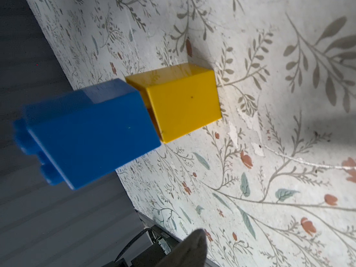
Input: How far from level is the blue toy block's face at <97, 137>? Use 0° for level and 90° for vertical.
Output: 88°
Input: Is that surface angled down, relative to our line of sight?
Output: yep
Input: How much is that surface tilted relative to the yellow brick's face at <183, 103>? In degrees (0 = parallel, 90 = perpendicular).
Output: 3°
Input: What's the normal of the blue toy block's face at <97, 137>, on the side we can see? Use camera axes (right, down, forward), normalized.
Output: (0.39, 0.29, -0.87)
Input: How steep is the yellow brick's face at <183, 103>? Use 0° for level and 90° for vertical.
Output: 87°
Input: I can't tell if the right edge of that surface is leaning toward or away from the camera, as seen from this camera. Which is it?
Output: away
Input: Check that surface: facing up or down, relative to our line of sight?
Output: down
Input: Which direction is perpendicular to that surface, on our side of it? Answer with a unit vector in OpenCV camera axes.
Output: (0.39, 0.34, -0.85)
